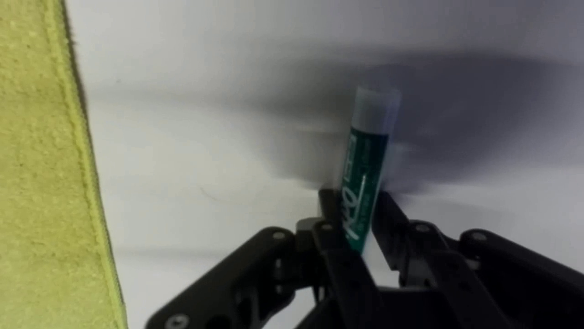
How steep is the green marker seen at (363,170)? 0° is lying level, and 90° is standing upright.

6°.

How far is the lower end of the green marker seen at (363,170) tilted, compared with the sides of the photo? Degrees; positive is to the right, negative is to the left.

-10

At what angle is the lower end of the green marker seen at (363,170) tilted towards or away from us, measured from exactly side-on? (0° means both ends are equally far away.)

21° away.

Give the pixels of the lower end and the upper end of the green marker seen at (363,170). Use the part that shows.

(350,252) and (377,88)

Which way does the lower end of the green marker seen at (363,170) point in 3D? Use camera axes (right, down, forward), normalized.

(-0.08, 0.93, 0.35)

